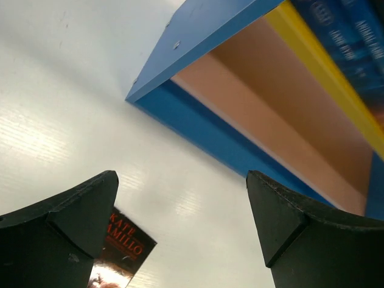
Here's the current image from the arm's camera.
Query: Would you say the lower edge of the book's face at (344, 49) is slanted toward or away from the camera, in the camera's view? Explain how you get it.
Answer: Normal (right, down, forward): (-0.39, 0.86, -0.33)
Result: away
